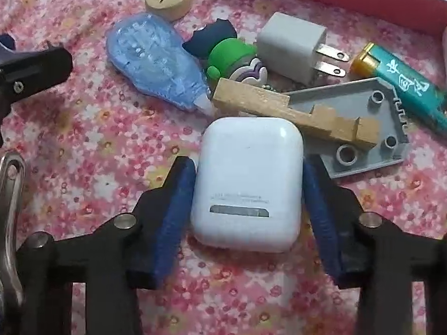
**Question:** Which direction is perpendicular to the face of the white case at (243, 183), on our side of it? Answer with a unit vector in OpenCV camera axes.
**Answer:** [-0.20, -0.24, -0.95]

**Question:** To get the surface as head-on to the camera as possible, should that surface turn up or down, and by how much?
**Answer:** turn it 11° down

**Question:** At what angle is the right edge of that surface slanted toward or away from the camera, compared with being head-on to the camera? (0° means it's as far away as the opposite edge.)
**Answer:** 8° toward the camera

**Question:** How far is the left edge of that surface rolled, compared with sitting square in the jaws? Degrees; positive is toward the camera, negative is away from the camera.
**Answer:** -7

